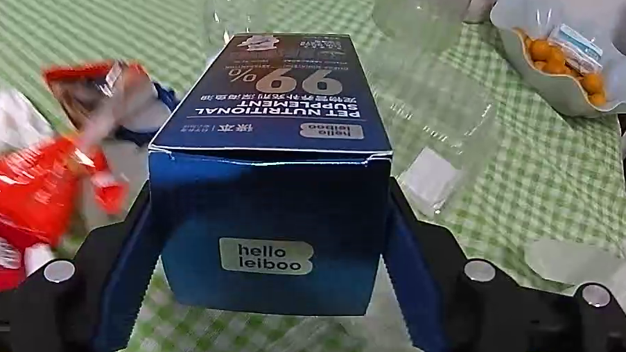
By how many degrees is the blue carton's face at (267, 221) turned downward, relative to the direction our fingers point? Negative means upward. 4
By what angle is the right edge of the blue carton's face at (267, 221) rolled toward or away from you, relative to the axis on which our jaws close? 4 degrees toward
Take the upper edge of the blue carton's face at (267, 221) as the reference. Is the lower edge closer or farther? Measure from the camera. farther
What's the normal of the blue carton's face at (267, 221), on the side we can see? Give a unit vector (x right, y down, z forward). (0.03, 0.53, -0.85)
